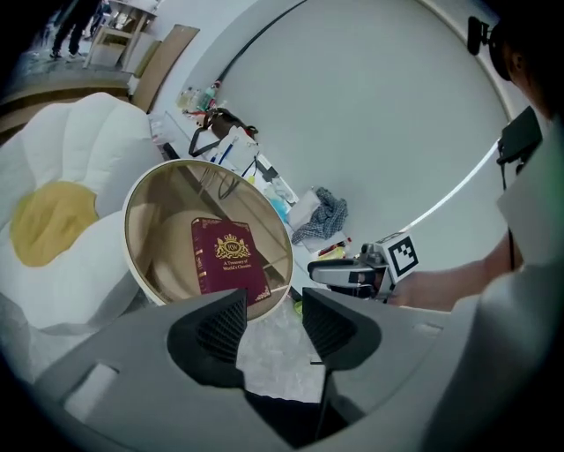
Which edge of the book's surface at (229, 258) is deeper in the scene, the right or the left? The right edge.
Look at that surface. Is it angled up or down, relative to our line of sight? Up.
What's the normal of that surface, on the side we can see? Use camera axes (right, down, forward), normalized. x=0.67, y=-0.44, z=-0.59
